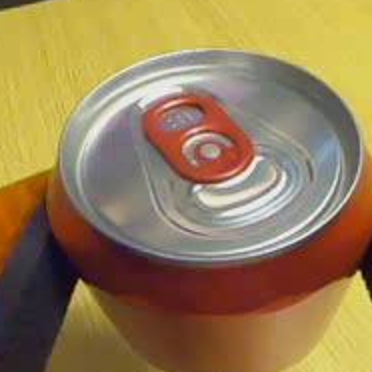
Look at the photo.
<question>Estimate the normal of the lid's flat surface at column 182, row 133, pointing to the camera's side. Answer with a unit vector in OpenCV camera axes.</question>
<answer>(-0.07, -0.32, -0.95)</answer>
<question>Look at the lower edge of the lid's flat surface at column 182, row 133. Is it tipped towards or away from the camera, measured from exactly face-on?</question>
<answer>Towards the camera</answer>
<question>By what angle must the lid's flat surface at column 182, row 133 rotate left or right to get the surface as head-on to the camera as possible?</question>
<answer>Turn it 5° right</answer>
